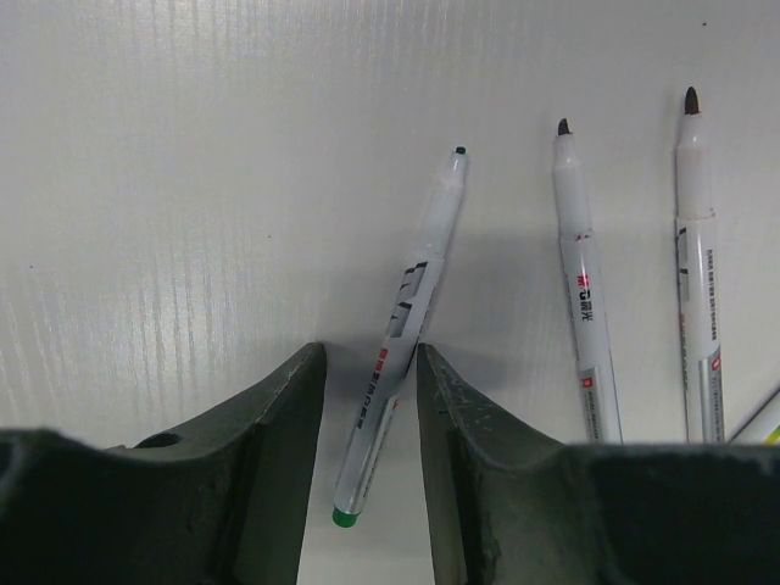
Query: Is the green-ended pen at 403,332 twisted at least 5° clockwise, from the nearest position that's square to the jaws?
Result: Yes.
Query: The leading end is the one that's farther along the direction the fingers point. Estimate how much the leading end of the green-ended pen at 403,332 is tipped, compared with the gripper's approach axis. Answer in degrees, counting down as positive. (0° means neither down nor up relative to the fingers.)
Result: -58
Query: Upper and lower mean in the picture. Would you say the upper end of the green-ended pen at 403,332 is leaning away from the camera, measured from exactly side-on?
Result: No.
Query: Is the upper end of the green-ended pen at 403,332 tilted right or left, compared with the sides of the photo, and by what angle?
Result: Right by 18°.
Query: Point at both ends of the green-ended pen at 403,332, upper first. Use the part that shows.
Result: 464,148 and 339,525
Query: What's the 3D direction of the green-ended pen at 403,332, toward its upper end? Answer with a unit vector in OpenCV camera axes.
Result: [0.28, -0.91, -0.29]
